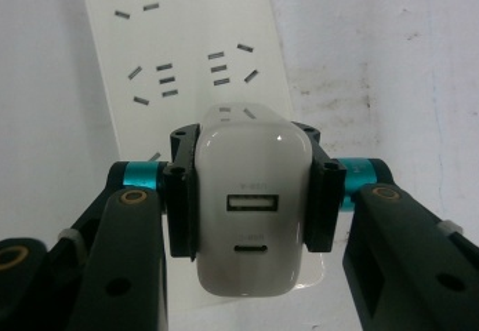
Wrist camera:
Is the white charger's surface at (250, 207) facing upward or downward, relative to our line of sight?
down

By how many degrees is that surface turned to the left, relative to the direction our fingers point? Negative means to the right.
1

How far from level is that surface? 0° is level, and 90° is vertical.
14 degrees

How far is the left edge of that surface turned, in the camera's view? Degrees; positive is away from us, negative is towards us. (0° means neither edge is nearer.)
-6

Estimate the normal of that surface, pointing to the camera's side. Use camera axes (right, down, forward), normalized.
[0.06, 0.27, -0.96]

